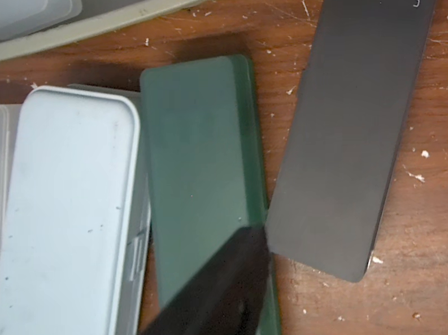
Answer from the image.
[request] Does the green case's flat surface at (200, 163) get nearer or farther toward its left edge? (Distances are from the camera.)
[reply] Farther
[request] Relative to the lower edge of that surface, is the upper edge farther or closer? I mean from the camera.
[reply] Closer
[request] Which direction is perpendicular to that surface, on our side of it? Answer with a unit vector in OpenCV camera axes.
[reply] [-0.46, 0.20, -0.87]
